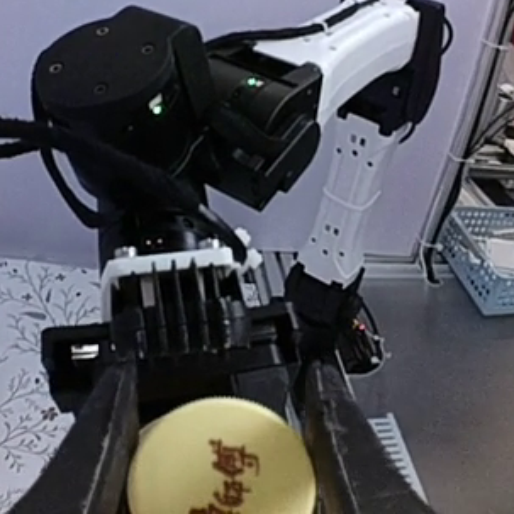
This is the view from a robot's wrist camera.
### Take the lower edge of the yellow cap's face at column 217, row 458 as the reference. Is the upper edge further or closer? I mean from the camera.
Further

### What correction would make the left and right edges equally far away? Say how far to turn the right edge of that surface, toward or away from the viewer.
Turn it toward the viewer by 5°

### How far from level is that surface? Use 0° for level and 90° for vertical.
23°

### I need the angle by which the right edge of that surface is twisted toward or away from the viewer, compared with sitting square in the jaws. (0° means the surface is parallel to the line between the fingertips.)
Away from the viewer by 6°

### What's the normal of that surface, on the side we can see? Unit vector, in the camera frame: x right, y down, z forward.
x=0.14, y=-0.52, z=-0.84

